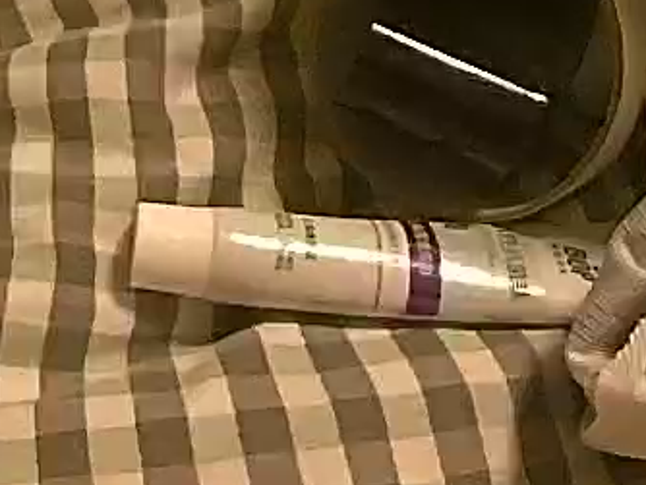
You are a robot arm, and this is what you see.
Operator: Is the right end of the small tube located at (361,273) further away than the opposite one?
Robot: yes
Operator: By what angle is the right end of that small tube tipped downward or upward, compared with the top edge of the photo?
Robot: 4 deg down
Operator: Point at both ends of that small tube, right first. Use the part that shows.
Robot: (597,281) and (127,245)
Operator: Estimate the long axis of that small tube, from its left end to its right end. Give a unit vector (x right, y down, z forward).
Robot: x=0.98, y=0.10, z=0.17
